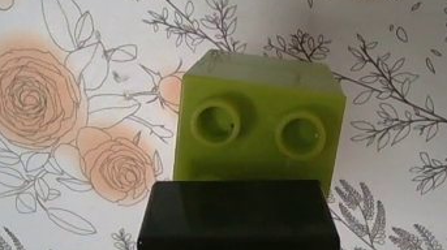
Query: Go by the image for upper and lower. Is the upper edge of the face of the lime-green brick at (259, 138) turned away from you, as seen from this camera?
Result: no
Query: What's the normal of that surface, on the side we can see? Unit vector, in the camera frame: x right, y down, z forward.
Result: (-0.10, 0.34, -0.94)
